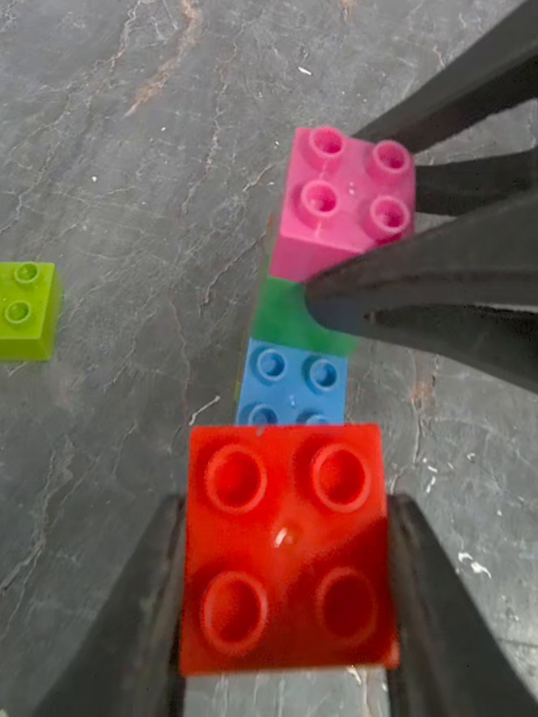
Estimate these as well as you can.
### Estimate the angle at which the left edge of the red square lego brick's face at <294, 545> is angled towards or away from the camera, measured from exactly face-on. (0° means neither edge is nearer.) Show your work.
Normal (right, down, forward): (0.02, -0.24, -0.97)
Result: Towards the camera by 3 degrees

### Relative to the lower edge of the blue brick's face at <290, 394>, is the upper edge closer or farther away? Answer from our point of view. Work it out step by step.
Normal (right, down, forward): (0.09, -0.34, -0.94)
Result: Farther away

